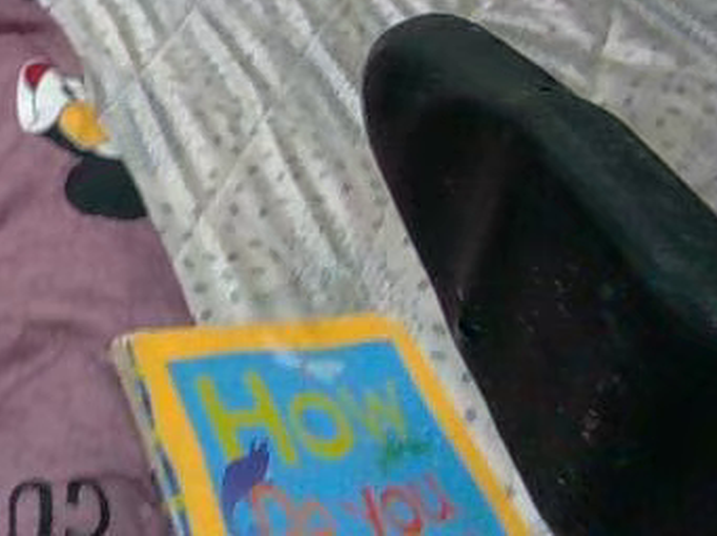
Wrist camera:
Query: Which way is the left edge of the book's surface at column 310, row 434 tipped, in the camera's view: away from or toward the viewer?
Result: Toward.
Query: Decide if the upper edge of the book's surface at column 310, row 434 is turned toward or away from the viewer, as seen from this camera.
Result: Away.
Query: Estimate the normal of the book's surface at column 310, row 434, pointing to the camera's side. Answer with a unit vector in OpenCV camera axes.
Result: x=0.44, y=-0.62, z=-0.65
